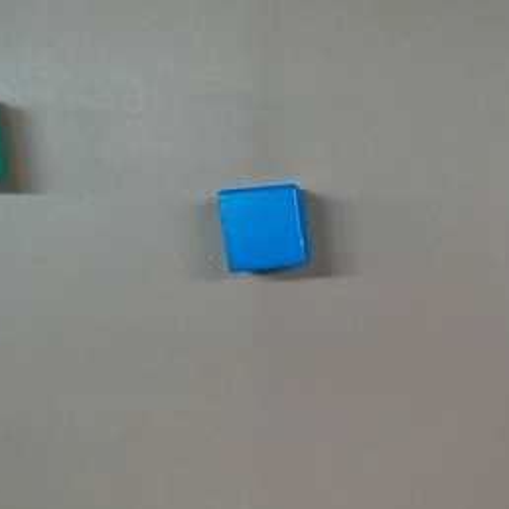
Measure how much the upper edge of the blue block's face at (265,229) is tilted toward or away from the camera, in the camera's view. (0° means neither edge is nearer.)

1° toward

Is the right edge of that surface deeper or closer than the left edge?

closer

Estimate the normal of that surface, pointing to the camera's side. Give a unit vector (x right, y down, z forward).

(-0.20, 0.05, -0.98)

